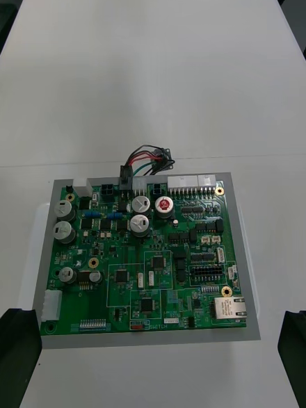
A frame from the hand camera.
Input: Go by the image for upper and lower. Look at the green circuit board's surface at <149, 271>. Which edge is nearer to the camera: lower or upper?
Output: The lower edge.
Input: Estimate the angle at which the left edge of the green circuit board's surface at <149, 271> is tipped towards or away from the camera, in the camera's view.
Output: 4° away from the camera.
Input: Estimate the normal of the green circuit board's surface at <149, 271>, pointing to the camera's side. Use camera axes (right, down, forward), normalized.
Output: [-0.06, -0.41, -0.91]
